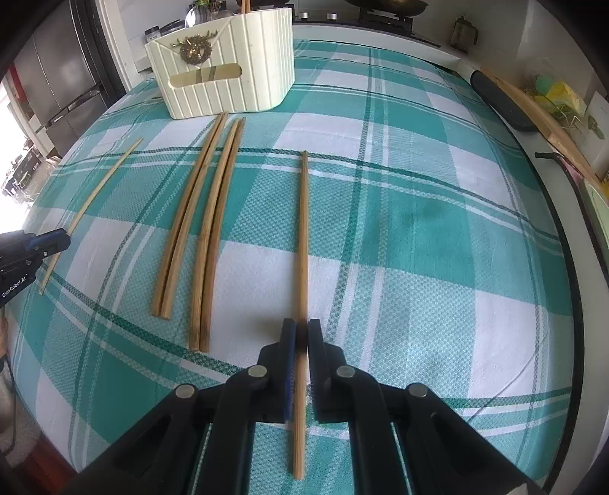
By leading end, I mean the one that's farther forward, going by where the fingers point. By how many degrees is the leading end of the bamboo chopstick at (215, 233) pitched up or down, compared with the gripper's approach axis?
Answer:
Up by 50 degrees
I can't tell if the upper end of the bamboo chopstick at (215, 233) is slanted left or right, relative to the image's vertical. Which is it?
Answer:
Right
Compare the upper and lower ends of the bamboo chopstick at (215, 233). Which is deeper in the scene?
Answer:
Upper
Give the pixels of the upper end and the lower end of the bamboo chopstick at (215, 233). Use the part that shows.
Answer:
(243, 117) and (203, 351)
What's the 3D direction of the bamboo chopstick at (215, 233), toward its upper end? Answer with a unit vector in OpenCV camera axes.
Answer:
(-0.04, -0.87, 0.48)
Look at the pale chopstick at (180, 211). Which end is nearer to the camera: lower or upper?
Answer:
Lower
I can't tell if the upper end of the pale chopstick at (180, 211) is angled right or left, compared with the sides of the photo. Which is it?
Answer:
Right
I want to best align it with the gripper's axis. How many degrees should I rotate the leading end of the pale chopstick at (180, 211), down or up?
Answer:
Turn it down by 50 degrees
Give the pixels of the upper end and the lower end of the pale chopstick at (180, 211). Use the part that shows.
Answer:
(221, 113) and (156, 316)
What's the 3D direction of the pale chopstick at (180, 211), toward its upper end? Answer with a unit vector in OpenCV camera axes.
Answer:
(-0.01, -0.87, 0.49)
